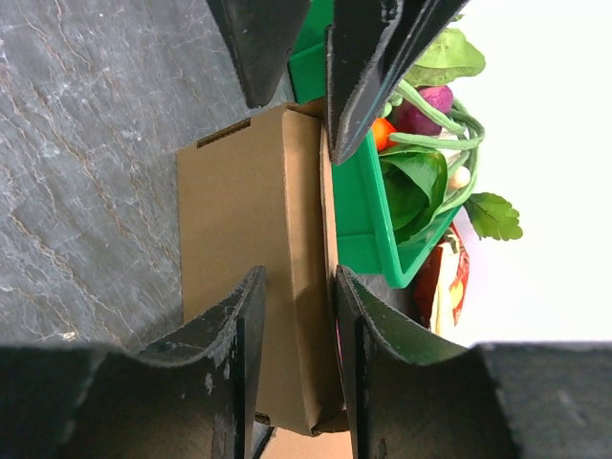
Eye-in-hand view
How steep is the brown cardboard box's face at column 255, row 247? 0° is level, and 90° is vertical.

83 deg

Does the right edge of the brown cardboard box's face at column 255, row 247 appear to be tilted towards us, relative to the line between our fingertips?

yes

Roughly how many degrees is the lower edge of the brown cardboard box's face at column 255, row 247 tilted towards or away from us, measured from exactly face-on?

away from us by 5 deg

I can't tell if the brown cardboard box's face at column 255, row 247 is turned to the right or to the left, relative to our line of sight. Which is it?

to the left

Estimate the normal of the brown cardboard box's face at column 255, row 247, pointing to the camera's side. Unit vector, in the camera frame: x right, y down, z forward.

x=-0.63, y=0.02, z=-0.78

